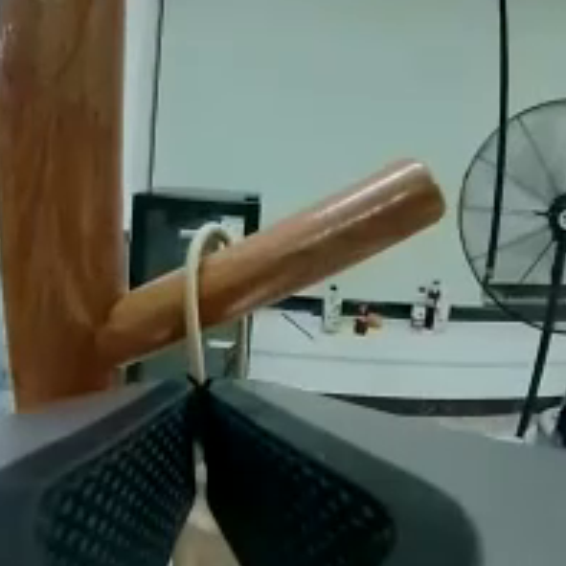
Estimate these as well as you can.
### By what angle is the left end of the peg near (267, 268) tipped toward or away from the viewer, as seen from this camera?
toward by 8 deg

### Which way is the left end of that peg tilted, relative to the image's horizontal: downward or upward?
down

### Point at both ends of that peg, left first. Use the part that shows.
(96, 342) and (437, 184)

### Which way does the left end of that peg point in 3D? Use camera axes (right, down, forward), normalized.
(-0.90, 0.43, -0.13)

